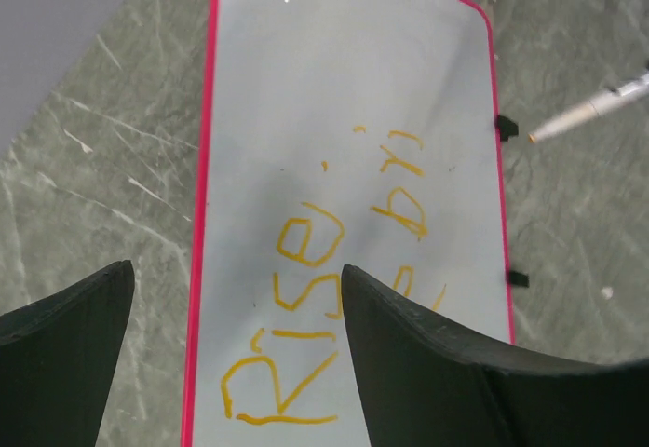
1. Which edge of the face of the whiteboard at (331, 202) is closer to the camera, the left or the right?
Left.
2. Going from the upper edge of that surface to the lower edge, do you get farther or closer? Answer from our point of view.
Closer.
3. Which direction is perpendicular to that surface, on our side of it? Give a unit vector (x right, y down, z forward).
[0.58, -0.15, -0.80]
